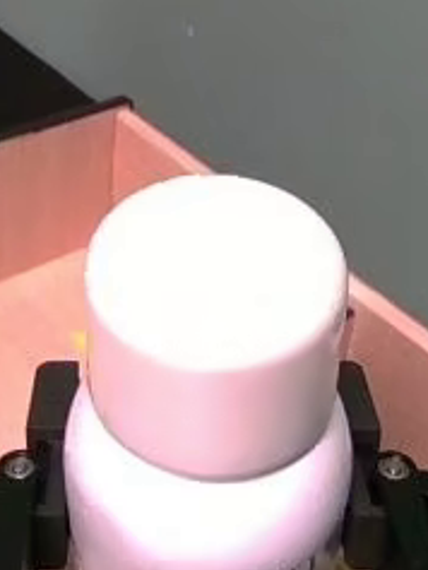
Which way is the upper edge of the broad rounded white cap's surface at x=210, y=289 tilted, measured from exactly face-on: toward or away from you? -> away
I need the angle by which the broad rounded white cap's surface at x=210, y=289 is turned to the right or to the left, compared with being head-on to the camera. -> 2° right
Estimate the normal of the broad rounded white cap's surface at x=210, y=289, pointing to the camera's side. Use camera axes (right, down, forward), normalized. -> (0.02, -0.68, -0.73)
